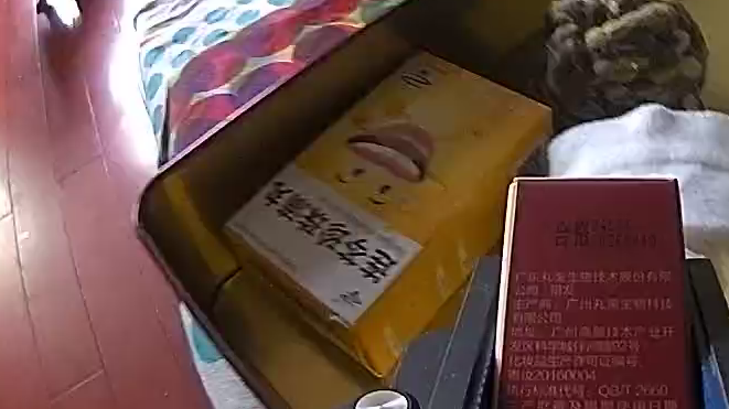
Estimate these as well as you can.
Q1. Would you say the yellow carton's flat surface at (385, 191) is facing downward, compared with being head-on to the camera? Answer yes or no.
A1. No.

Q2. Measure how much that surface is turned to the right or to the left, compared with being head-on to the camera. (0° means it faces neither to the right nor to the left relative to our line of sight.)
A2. Left by 14°.

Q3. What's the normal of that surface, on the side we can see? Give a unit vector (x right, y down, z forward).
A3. x=-0.22, y=-0.61, z=-0.76

